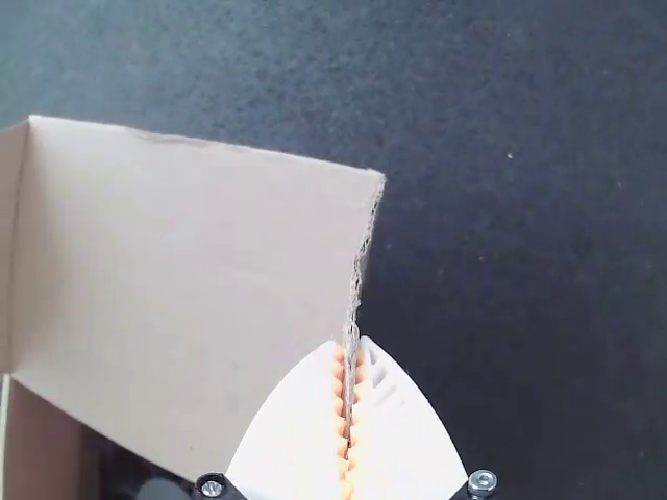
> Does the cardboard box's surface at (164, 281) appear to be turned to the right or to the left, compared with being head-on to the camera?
Left
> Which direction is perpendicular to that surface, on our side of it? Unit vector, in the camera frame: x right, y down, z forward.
x=-0.35, y=0.05, z=-0.93
